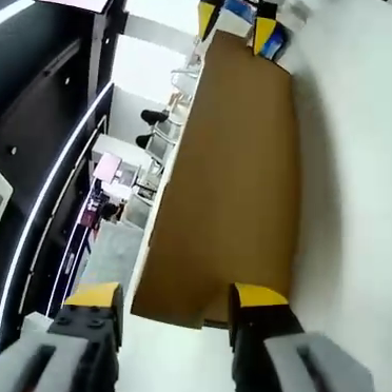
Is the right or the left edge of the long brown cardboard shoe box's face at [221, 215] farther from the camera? right
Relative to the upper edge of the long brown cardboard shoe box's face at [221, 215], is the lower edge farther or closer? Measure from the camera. closer
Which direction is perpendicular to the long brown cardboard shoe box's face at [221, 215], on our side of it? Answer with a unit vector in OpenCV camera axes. [0.44, -0.29, -0.85]
